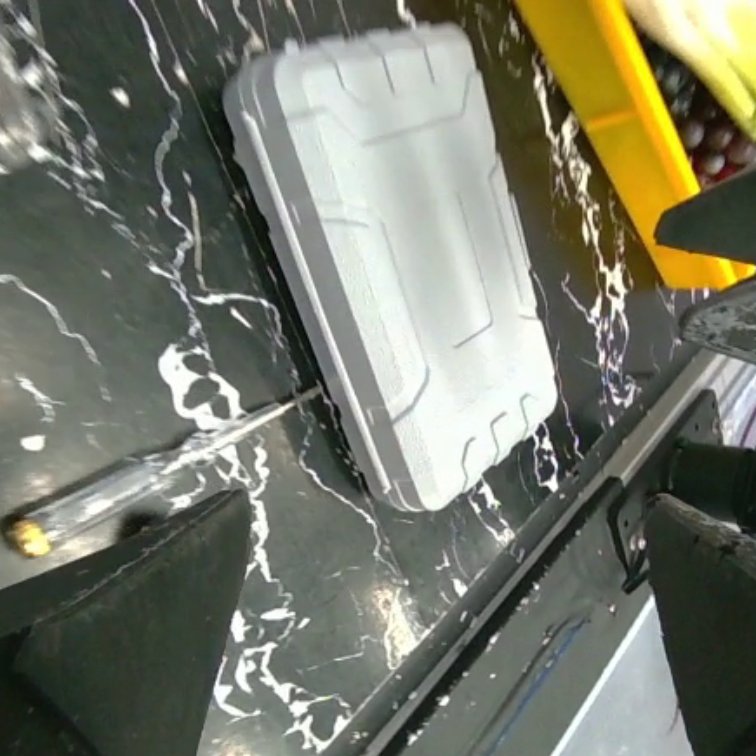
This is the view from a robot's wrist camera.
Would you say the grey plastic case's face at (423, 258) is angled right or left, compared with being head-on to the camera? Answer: Right.
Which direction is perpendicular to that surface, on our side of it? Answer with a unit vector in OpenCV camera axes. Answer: (0.65, 0.02, -0.76)
